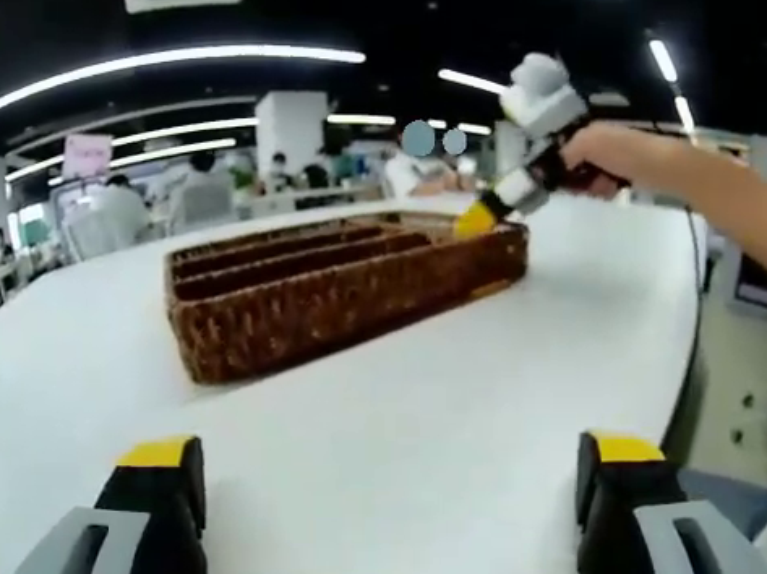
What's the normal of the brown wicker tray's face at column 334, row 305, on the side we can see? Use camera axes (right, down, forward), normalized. (0.58, 0.17, -0.80)
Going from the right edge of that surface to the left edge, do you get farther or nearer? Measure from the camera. nearer
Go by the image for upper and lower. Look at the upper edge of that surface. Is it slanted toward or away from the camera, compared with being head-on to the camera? toward
